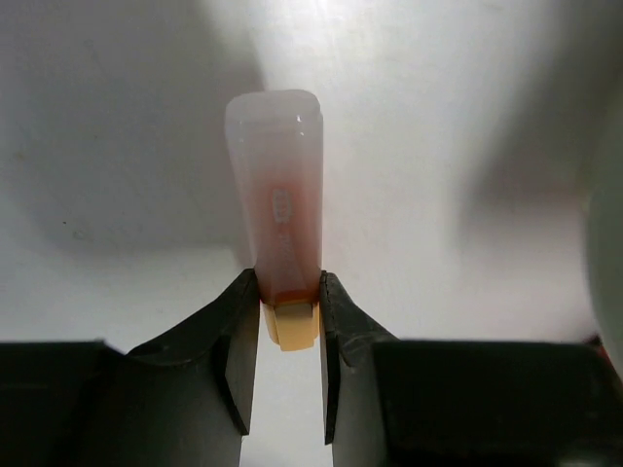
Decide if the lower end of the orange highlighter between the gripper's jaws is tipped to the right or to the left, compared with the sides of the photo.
to the right
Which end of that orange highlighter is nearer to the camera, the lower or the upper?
the upper end
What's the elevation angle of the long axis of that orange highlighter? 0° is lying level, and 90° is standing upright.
3°
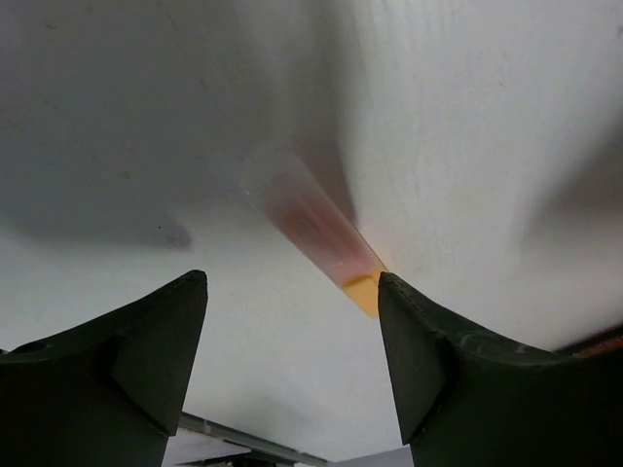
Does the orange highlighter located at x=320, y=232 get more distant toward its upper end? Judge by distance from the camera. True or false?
false
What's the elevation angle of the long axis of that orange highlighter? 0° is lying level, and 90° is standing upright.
6°
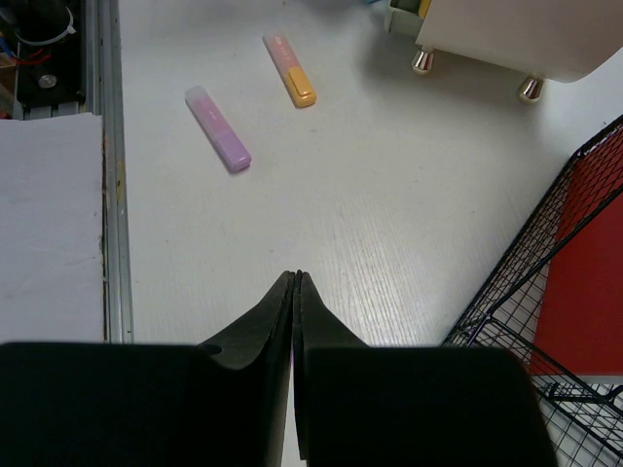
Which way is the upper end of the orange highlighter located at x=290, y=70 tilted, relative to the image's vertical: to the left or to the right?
to the left
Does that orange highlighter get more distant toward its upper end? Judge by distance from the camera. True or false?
true
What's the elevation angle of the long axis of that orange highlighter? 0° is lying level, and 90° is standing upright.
1°
